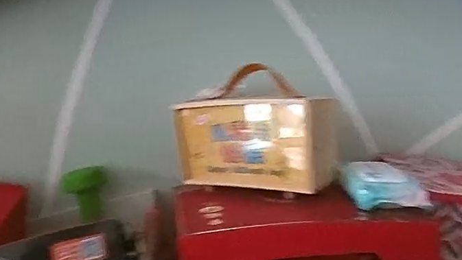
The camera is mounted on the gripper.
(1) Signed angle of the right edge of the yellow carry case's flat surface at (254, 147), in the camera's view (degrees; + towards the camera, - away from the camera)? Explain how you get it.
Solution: Normal (right, down, forward): [-0.50, 0.16, -0.85]
Result: 28
